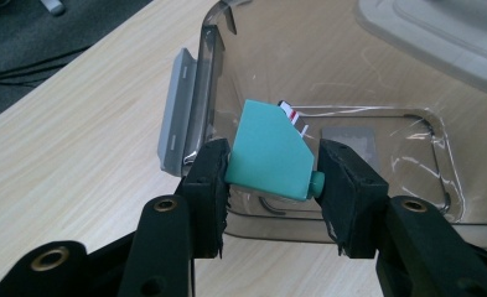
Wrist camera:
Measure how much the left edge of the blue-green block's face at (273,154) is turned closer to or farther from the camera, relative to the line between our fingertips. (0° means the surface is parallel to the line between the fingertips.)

Farther by 2 degrees.

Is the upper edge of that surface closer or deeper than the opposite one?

Deeper.

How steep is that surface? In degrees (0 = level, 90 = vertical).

4 degrees.

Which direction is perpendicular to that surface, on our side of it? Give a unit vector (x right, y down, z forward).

[-0.06, -0.34, -0.94]

